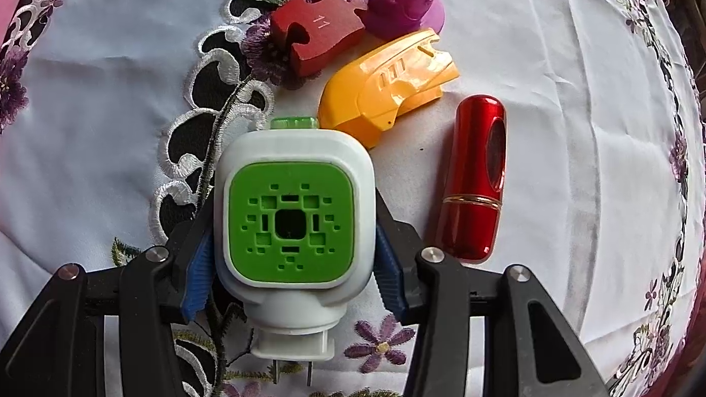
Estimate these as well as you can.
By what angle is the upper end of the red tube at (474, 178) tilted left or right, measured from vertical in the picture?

8 degrees right

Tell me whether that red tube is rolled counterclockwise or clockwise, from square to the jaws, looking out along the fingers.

clockwise

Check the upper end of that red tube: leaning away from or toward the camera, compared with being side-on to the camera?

away from the camera

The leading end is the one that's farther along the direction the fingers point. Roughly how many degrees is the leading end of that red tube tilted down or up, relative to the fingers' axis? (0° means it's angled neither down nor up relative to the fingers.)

52 degrees up

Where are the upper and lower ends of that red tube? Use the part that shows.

(481, 94) and (458, 261)

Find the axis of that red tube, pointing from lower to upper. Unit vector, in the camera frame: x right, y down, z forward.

(0.27, -0.95, 0.17)

